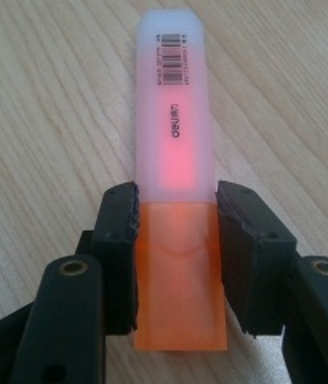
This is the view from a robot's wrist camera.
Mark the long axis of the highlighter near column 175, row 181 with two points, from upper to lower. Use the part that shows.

column 173, row 9 and column 176, row 350

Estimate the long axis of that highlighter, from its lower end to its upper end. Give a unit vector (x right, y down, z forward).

x=0.00, y=-0.92, z=0.40

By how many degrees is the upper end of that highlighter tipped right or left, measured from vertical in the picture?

left by 1 degree

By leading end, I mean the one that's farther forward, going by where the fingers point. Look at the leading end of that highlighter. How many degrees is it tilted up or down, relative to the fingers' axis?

up by 49 degrees

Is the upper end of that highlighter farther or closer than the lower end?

farther

